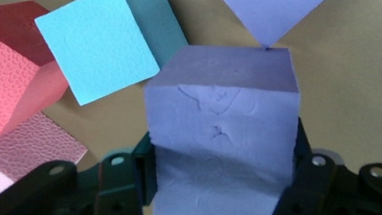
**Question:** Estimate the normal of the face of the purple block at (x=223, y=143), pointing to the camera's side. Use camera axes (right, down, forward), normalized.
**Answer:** [-0.23, 0.48, -0.85]

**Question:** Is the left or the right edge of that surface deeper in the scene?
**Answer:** Left

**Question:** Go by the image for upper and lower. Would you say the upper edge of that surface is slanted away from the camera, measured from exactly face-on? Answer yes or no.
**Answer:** No

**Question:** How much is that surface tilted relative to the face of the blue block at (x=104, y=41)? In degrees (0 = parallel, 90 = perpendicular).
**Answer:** 4 degrees

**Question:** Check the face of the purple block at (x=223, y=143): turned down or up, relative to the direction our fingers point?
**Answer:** Down

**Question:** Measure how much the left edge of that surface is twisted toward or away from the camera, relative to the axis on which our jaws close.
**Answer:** 4 degrees away

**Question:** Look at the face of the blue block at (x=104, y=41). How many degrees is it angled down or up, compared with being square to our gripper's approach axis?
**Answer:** 5 degrees down

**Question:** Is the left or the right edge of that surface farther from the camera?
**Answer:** Left

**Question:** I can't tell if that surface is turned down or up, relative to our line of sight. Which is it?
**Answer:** Down

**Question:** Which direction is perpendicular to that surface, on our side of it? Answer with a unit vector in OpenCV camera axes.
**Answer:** [-0.25, 0.41, -0.88]

